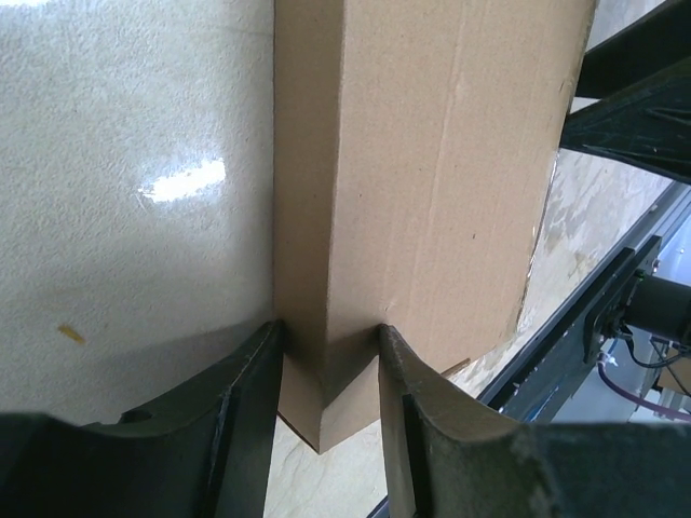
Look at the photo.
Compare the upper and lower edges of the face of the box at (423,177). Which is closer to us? Upper
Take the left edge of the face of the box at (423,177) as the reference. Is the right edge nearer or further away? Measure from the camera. Further away
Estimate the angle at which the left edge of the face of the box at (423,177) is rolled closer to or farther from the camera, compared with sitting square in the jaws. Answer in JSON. {"direction": "closer", "degrees": 40}
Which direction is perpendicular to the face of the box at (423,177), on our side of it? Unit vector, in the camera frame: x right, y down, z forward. (0.64, 0.34, -0.69)
